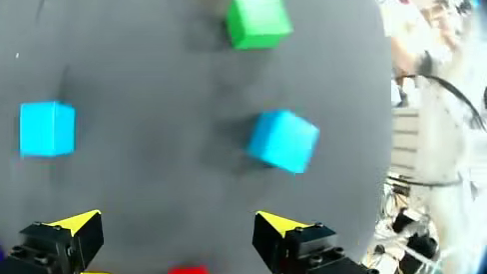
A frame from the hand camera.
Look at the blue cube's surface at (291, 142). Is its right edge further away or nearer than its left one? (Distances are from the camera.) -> Further away.
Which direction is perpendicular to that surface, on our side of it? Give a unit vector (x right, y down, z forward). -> x=0.29, y=0.07, z=-0.95
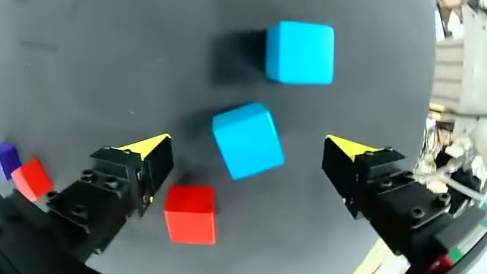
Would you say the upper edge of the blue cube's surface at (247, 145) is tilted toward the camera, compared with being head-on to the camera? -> Yes.
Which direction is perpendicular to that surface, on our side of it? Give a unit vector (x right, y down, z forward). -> x=0.09, y=0.36, z=-0.93
